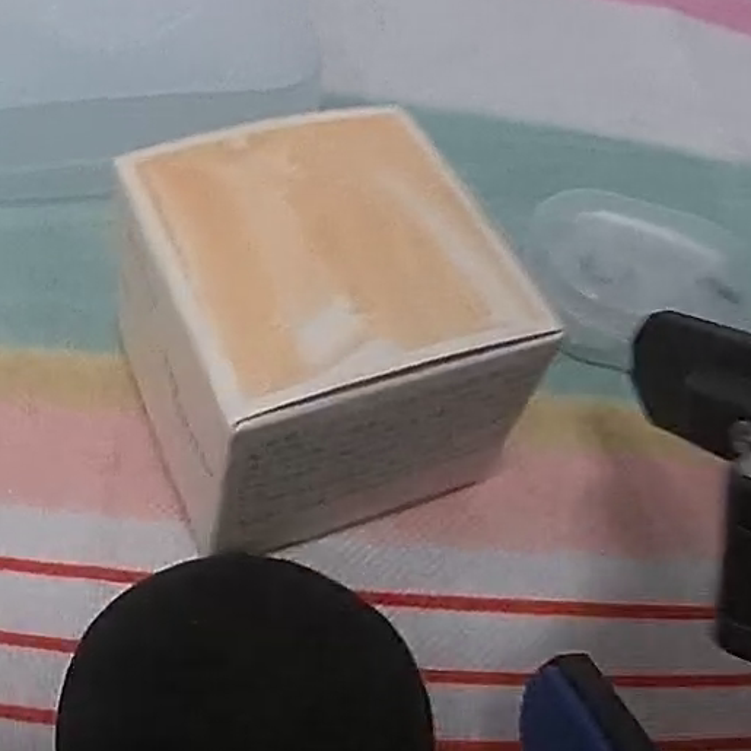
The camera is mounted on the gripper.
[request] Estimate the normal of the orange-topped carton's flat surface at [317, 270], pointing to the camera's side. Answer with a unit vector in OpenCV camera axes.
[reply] x=0.18, y=-0.55, z=-0.81
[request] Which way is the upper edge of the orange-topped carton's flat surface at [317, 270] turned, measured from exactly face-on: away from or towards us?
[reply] away
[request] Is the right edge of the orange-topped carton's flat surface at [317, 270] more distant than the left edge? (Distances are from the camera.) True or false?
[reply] true
